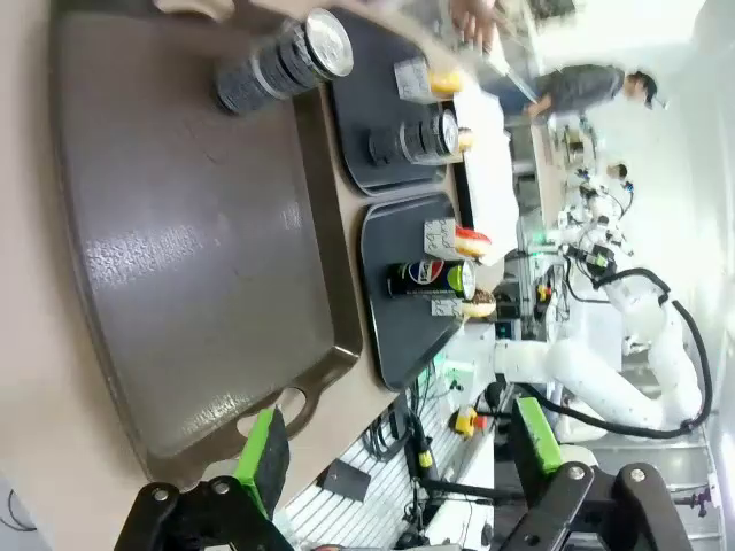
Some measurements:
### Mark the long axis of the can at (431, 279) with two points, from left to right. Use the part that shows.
(387, 280) and (474, 278)

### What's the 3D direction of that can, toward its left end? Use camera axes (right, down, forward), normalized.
x=-0.81, y=0.02, z=0.58

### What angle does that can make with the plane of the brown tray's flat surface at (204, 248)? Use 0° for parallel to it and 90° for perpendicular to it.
87°

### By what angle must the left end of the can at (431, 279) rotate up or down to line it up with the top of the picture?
turn it 1° up

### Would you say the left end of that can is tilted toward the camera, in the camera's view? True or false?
false

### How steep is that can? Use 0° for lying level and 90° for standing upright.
88°

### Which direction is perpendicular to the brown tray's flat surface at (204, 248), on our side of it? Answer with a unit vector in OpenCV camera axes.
x=0.84, y=-0.03, z=-0.55

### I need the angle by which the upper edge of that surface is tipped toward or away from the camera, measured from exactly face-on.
5° away

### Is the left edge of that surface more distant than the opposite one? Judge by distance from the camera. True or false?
false

